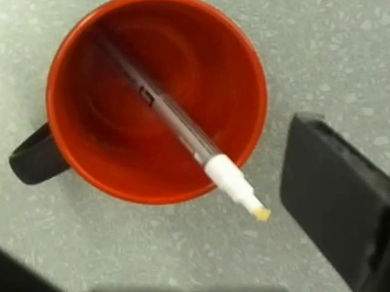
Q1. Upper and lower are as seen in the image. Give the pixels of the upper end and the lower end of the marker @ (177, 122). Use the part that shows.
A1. (97, 34) and (266, 219)

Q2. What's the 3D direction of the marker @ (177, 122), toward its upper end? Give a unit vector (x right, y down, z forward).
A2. (-0.54, -0.63, 0.55)

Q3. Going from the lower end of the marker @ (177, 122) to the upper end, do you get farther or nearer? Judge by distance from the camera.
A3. farther

